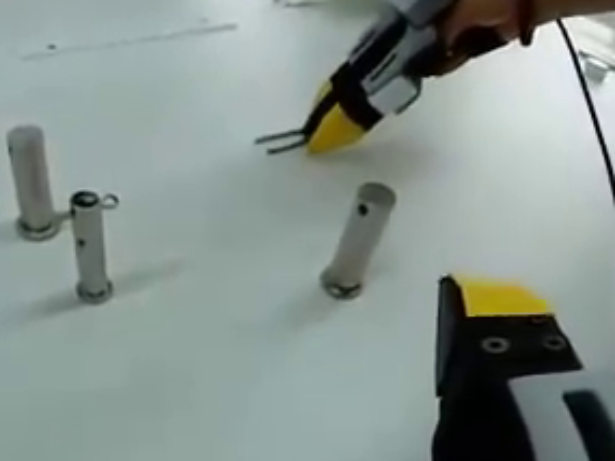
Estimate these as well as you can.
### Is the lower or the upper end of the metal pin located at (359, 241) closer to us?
The upper end

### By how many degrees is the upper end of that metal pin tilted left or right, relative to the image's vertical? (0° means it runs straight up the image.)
Right by 23°

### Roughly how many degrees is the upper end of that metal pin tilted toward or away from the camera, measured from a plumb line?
Away from the camera by 1°

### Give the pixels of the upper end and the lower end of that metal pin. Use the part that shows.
(382, 183) and (334, 297)

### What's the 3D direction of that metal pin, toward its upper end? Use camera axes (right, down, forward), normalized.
(0.23, -0.73, -0.64)

